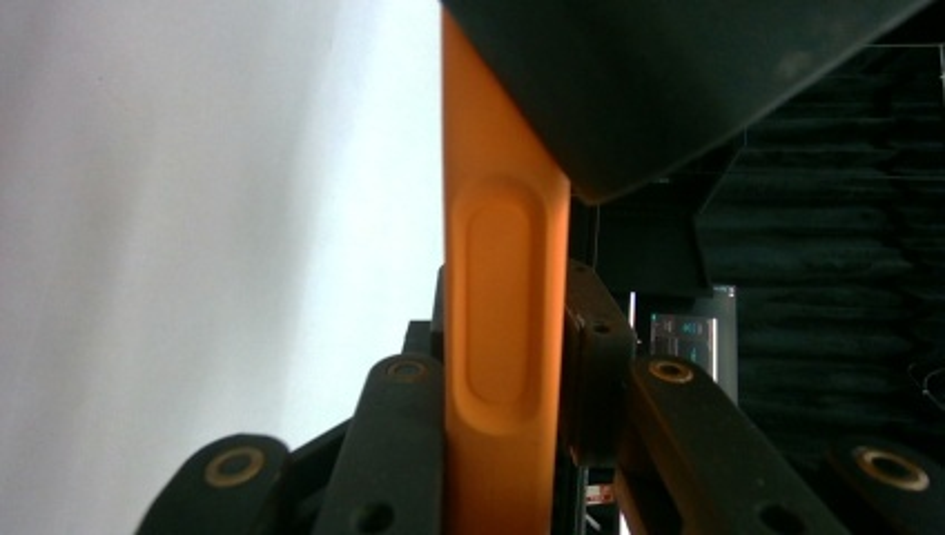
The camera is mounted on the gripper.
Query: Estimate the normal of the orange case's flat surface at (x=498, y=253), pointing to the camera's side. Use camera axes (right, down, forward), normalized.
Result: (-0.07, 0.29, -0.95)
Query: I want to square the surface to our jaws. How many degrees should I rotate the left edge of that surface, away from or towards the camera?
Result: turn it 5° towards the camera
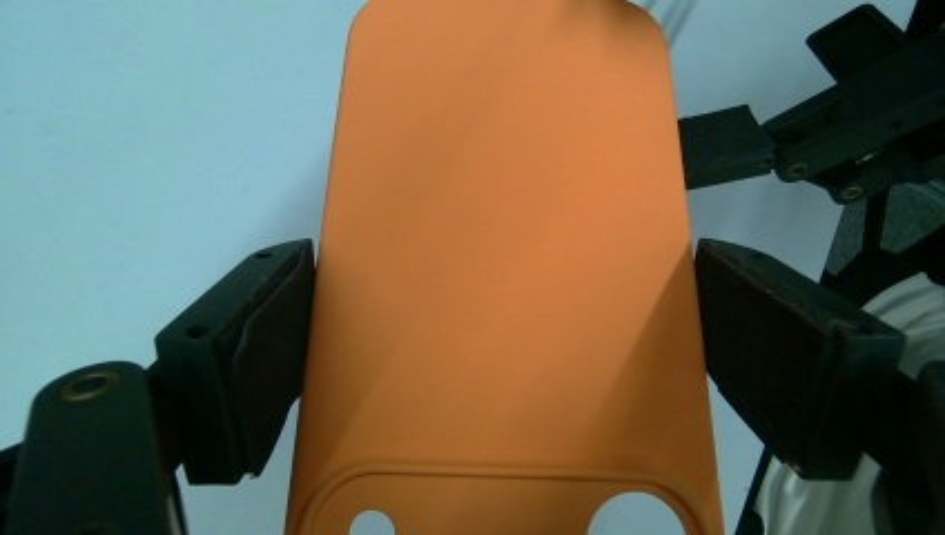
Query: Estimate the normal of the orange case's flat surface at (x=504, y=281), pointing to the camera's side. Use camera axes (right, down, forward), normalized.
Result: (0.04, -0.24, -0.97)
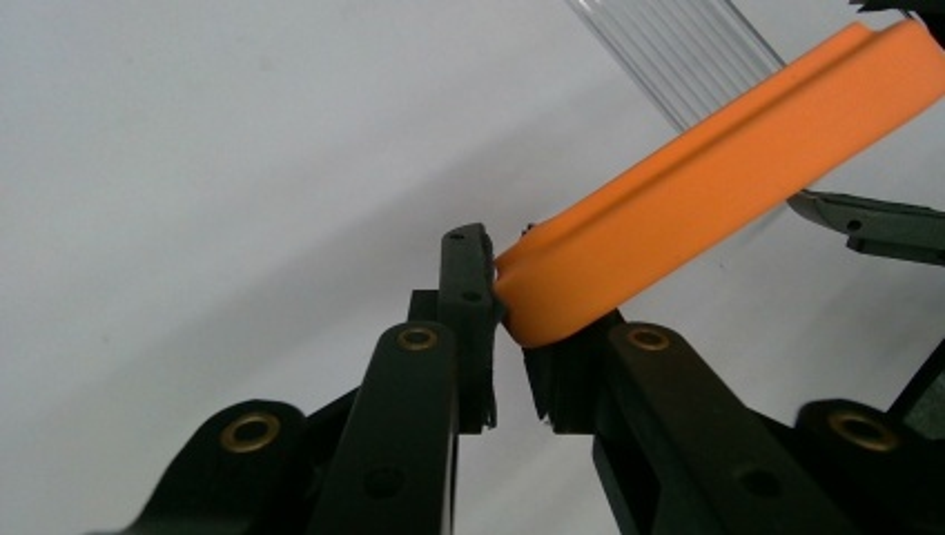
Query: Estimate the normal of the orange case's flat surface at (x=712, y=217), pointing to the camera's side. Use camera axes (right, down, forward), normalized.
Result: (-0.12, 0.08, -0.99)
